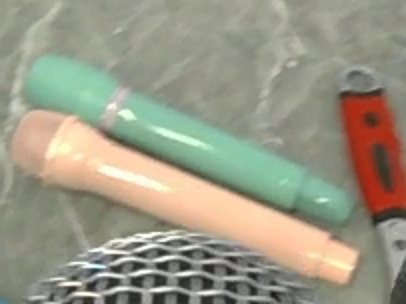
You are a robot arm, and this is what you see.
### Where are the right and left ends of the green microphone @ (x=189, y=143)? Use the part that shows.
(x=349, y=216) and (x=30, y=70)

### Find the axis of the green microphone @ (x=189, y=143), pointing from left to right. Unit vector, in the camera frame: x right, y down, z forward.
x=0.90, y=0.41, z=-0.12

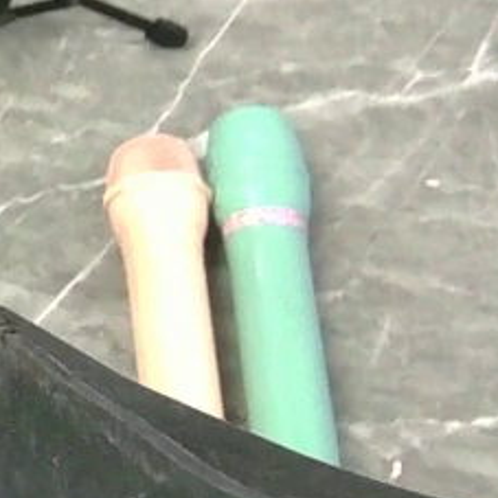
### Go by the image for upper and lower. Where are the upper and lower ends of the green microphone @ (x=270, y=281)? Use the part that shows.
(x=248, y=106) and (x=293, y=463)

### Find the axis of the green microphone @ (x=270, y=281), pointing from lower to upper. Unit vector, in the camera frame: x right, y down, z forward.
x=-0.08, y=-0.90, z=0.44

